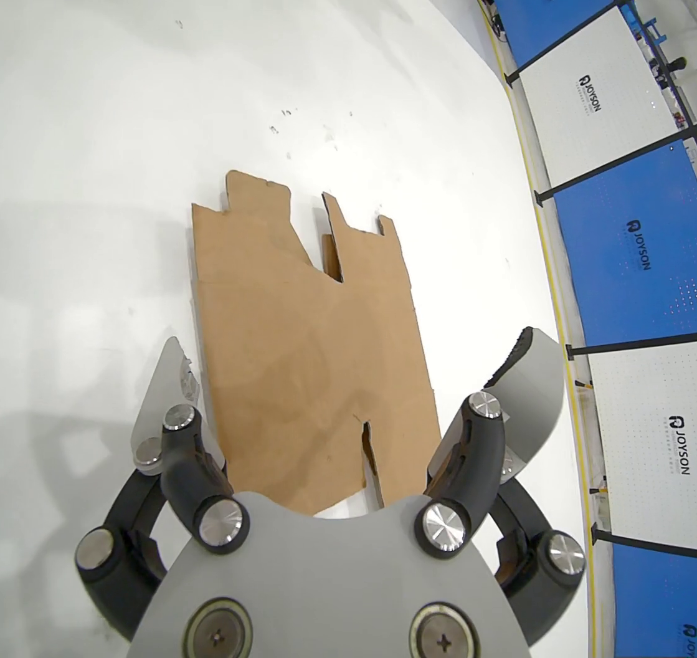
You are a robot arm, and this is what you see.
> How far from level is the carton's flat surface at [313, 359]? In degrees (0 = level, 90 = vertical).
2°
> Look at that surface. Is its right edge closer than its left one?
No
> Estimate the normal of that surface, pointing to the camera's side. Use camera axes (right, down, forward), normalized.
[0.63, -0.14, -0.76]
